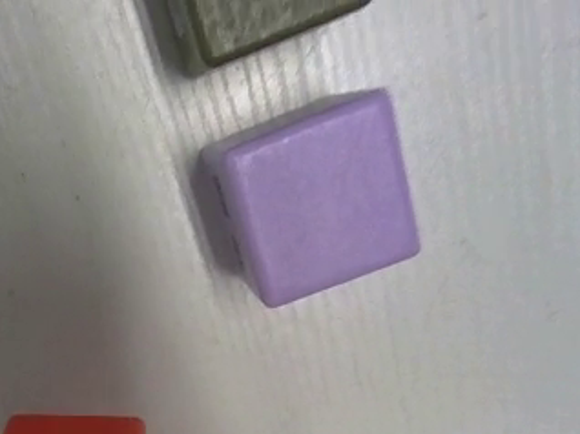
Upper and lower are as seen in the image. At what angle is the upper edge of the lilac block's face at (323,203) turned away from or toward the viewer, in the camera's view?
toward the viewer by 4 degrees

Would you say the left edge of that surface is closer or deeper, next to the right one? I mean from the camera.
closer

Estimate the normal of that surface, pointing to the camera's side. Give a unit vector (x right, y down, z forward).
[0.18, 0.09, -0.98]

